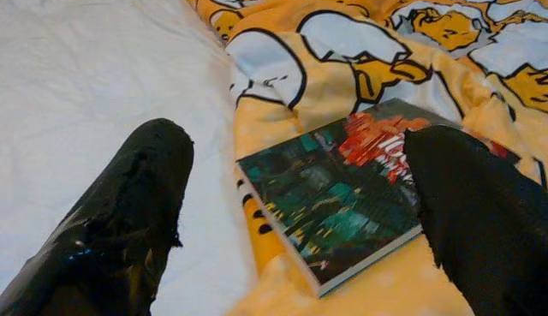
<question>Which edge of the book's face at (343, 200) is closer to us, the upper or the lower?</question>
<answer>Lower.</answer>
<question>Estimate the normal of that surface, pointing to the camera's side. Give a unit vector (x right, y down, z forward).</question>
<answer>x=-0.13, y=-0.77, z=-0.62</answer>
